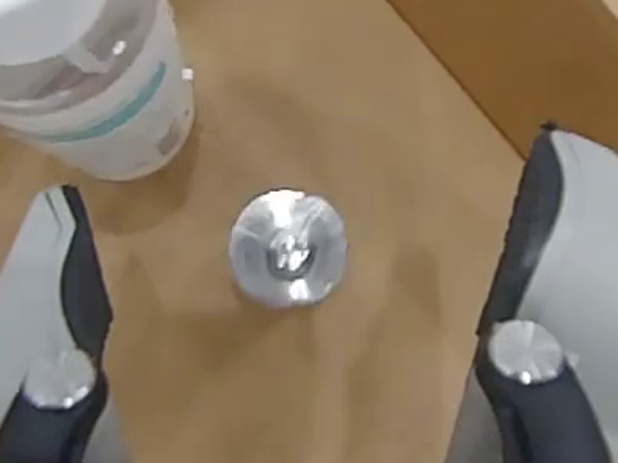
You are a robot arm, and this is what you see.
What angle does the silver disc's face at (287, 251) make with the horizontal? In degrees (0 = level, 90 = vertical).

17 degrees

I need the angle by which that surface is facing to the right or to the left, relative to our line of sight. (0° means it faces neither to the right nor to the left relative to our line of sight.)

to the right by 2 degrees

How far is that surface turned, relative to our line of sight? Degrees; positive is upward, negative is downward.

4

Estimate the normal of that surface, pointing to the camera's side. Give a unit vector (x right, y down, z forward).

[0.07, -0.09, -0.99]

